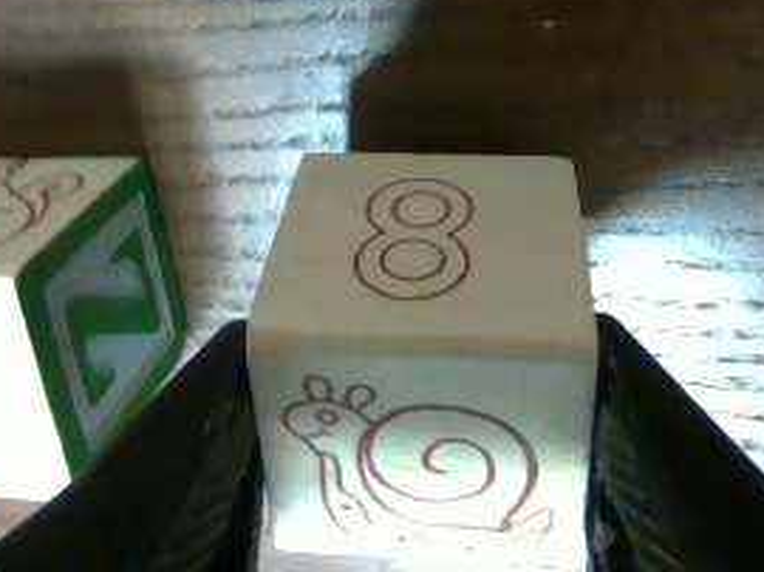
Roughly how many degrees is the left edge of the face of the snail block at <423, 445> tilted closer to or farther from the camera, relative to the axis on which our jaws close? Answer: farther by 5 deg
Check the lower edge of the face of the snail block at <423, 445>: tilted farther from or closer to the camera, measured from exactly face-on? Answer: farther
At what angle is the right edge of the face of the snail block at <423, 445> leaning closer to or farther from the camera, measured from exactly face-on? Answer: closer by 6 deg
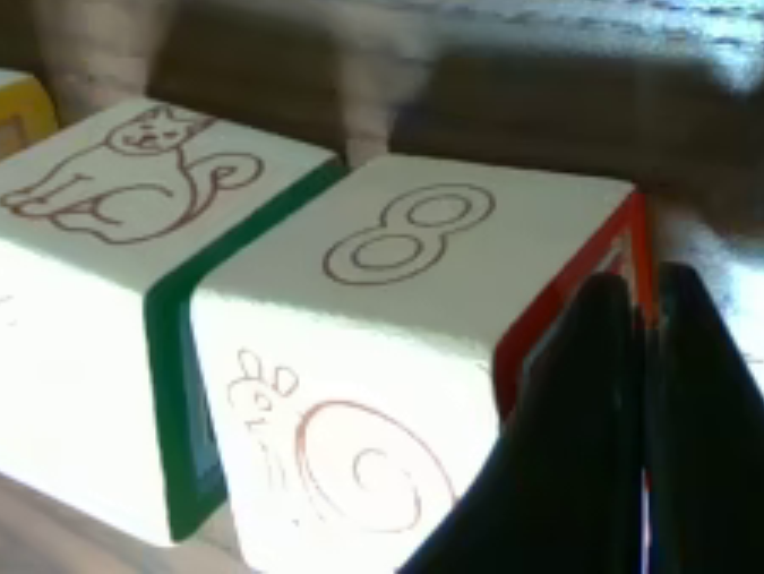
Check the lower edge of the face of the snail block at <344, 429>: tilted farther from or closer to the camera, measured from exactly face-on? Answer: farther
